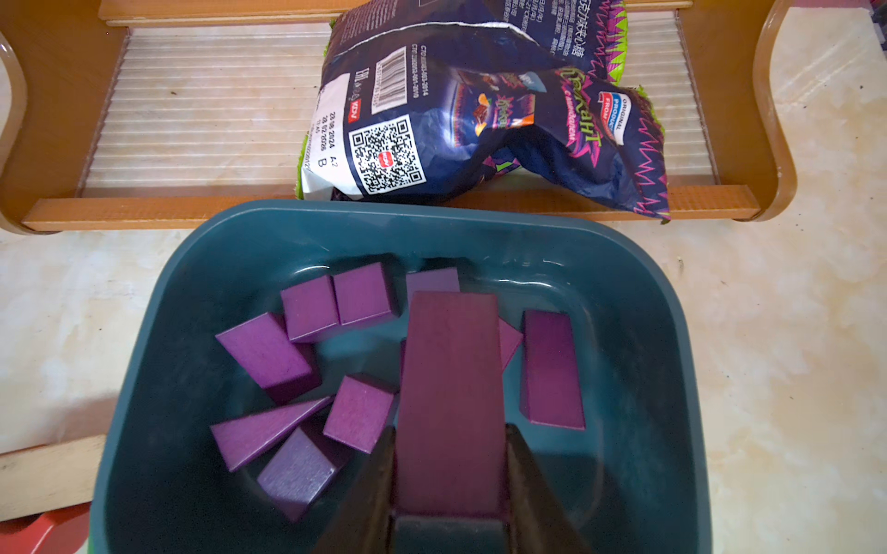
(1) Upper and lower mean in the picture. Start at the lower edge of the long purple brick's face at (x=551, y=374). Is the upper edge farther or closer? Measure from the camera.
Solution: farther
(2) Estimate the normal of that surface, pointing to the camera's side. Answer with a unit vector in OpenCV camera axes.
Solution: x=-0.03, y=-0.48, z=-0.87
